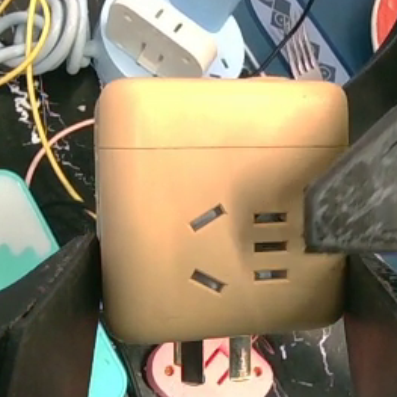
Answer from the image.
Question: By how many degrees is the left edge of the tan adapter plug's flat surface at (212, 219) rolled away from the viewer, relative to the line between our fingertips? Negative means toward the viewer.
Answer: -11

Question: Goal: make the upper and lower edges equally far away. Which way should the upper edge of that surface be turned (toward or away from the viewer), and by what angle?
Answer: Turn it 10° away from the viewer

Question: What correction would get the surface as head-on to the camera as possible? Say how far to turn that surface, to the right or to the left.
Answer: Turn it 9° left

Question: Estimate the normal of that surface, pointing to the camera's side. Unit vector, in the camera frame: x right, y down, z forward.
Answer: (0.13, 0.14, -0.98)

